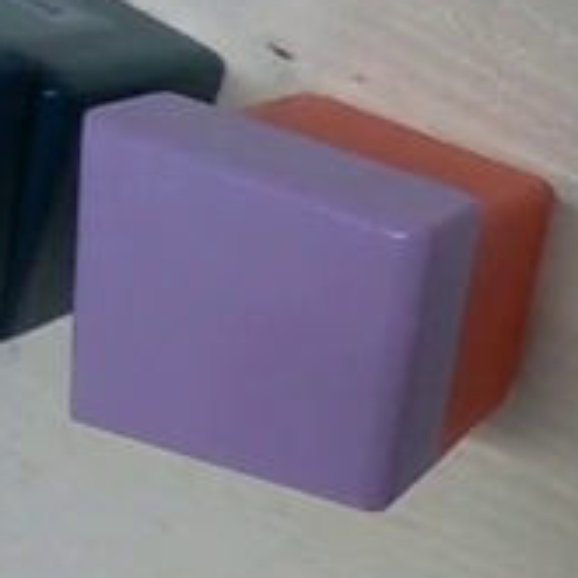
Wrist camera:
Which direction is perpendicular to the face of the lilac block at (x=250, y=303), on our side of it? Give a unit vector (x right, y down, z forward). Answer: x=-0.44, y=0.23, z=-0.87
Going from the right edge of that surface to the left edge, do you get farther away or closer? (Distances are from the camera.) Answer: farther away
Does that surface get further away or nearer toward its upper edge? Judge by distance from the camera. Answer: nearer
